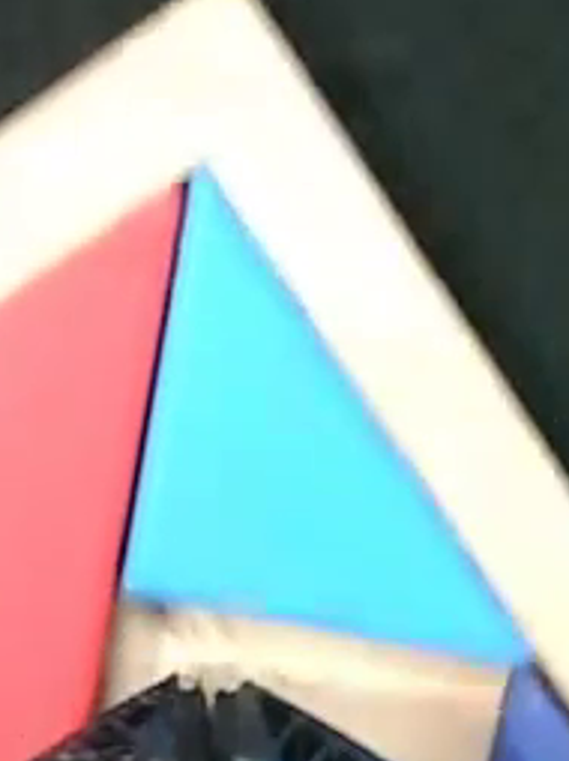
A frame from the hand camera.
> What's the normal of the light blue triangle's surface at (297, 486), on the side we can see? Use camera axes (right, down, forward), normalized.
(0.04, 0.15, -0.99)
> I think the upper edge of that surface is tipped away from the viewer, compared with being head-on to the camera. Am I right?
No
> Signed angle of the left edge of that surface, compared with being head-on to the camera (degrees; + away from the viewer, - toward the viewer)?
-3
